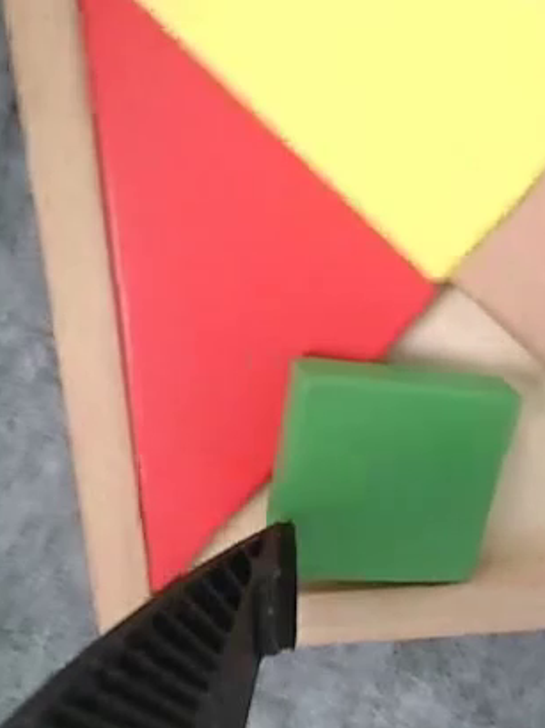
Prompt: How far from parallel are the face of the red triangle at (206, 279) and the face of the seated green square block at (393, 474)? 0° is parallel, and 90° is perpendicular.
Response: 5°.

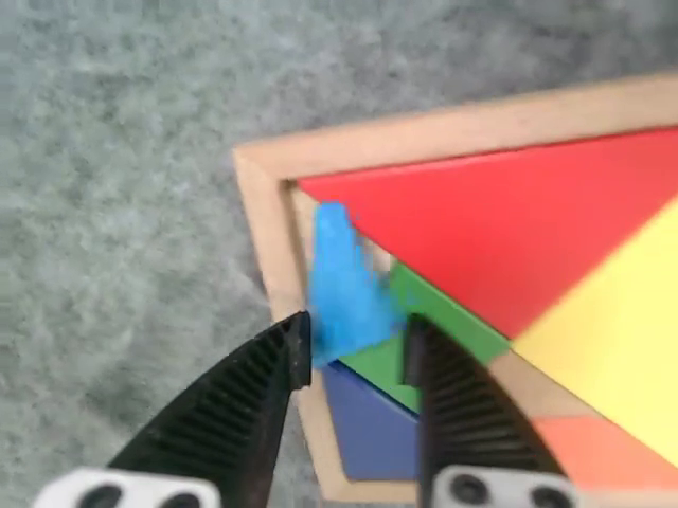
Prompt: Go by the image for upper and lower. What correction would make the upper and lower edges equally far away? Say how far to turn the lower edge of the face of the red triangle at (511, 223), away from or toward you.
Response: Turn it 22° toward me.

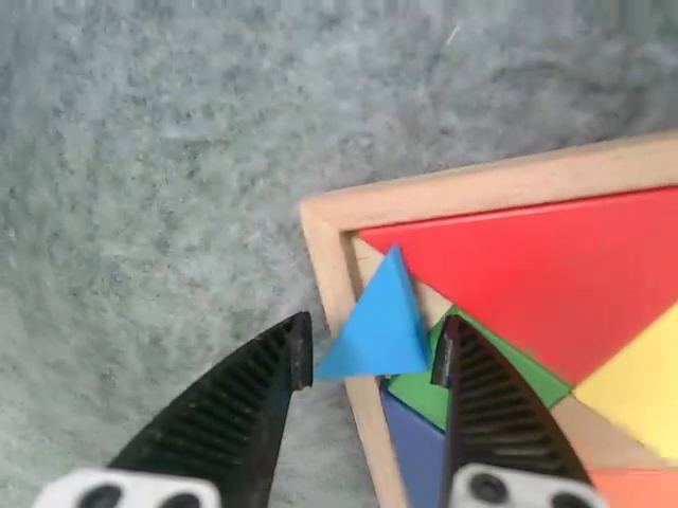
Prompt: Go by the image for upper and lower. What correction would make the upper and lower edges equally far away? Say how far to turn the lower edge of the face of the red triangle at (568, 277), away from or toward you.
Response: Turn it 24° toward me.

